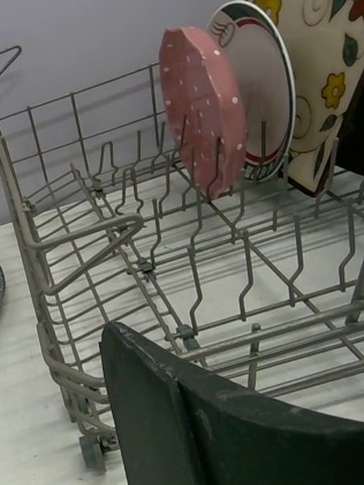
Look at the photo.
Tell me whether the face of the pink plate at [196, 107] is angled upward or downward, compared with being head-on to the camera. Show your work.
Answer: Normal (right, down, forward): x=-0.93, y=0.31, z=-0.20
Result: Down
